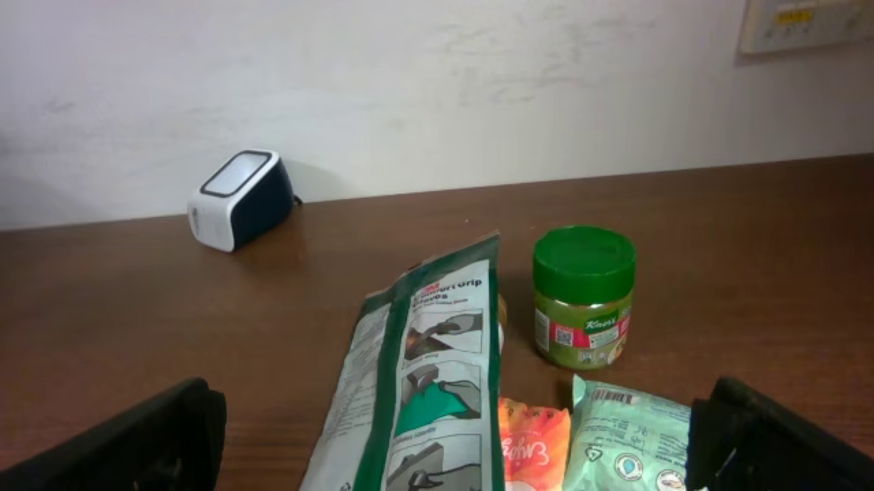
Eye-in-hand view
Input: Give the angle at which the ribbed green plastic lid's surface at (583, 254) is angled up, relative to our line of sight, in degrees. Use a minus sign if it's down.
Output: 54
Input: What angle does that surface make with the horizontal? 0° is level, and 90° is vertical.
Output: 4 degrees
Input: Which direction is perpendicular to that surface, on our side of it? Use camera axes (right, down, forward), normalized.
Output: [-0.12, -0.82, -0.56]
